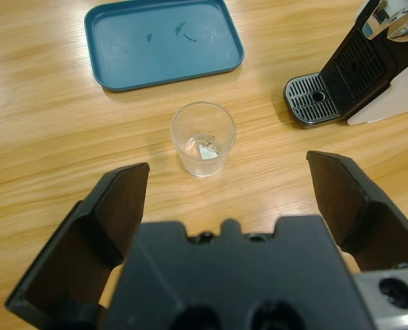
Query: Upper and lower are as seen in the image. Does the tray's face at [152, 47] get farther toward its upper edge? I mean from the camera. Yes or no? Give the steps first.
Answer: Normal (right, down, forward): (0.02, -0.29, -0.96)
Result: yes
